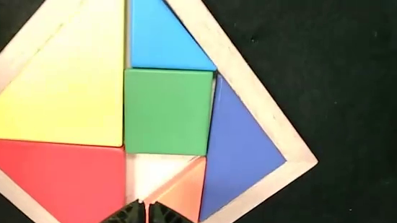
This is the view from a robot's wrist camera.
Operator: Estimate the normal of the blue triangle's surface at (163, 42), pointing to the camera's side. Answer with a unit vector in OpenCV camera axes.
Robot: (0.03, 0.17, -0.98)
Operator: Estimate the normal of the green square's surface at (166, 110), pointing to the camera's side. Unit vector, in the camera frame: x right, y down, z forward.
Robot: (0.01, 0.17, -0.98)
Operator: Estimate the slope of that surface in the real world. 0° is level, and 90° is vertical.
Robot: 6 degrees
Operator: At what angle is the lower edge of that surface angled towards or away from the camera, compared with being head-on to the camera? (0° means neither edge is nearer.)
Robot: away by 10 degrees
